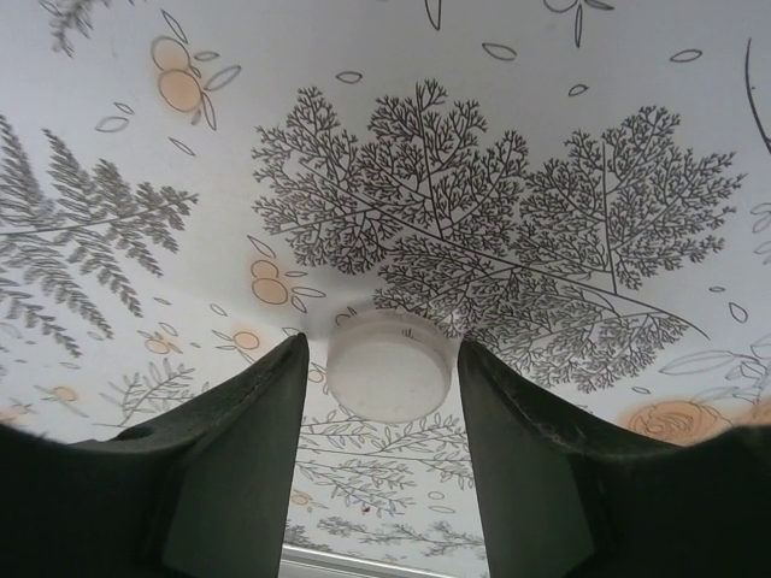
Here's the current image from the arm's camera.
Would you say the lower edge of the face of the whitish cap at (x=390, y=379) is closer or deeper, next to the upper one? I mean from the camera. deeper
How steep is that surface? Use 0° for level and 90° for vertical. 10 degrees
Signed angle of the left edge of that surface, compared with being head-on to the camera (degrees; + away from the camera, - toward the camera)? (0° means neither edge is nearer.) -3
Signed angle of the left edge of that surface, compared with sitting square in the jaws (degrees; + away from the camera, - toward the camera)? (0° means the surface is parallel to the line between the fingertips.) -2
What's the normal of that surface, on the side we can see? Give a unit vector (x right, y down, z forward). x=0.03, y=0.49, z=-0.87
